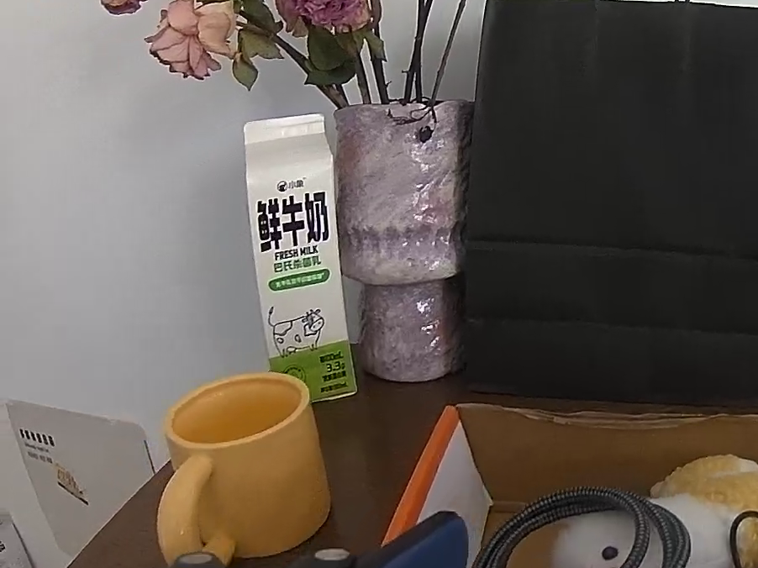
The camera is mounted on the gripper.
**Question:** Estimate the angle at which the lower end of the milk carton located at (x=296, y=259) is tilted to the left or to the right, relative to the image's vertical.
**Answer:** right by 7 degrees

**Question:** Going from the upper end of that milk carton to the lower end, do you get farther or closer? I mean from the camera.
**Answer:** farther

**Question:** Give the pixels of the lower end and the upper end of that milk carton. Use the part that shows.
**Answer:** (x=321, y=401) and (x=284, y=116)

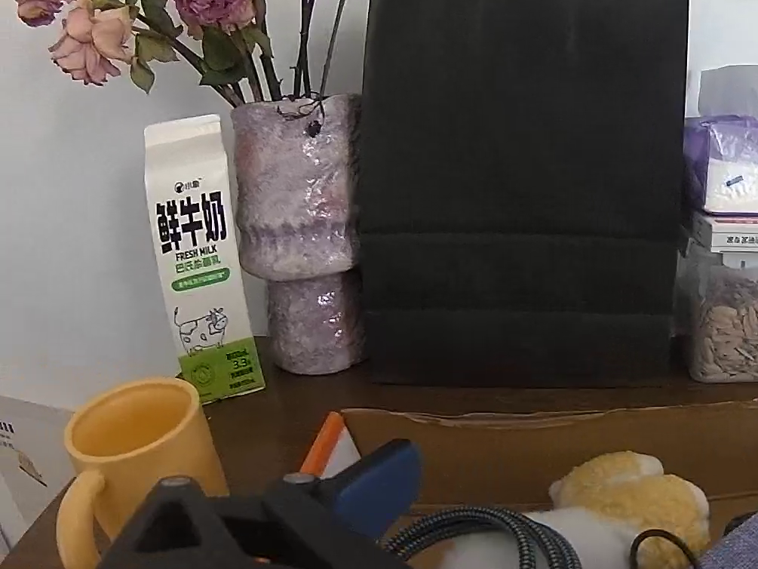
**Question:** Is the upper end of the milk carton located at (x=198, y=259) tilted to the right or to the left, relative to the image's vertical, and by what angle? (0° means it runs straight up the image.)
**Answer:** left by 6 degrees

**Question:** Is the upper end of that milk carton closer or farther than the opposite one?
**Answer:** closer

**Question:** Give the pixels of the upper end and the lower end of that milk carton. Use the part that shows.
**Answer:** (x=192, y=117) and (x=220, y=399)

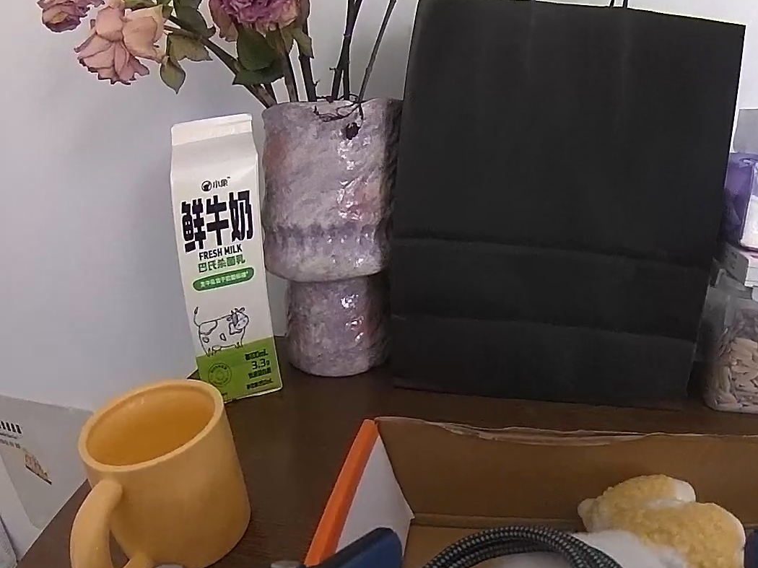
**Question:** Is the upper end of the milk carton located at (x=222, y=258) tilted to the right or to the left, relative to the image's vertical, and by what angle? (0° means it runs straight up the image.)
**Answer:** left by 7 degrees

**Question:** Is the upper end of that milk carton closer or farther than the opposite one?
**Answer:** closer

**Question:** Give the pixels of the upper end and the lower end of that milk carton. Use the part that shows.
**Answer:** (x=214, y=116) and (x=247, y=398)

